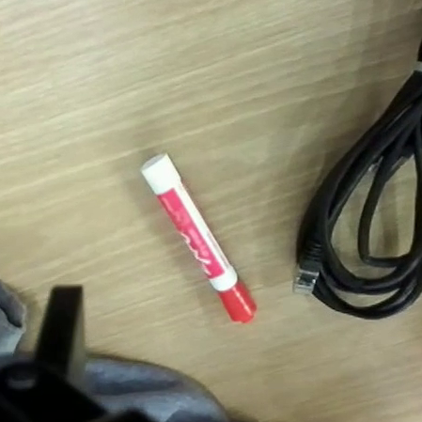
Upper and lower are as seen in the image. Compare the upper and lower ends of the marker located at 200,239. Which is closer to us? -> The upper end.
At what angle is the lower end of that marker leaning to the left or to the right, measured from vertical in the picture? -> To the right by 32 deg.
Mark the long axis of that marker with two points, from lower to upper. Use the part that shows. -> 250,320 and 150,159
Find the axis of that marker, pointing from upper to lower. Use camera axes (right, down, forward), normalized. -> (0.48, 0.80, 0.36)
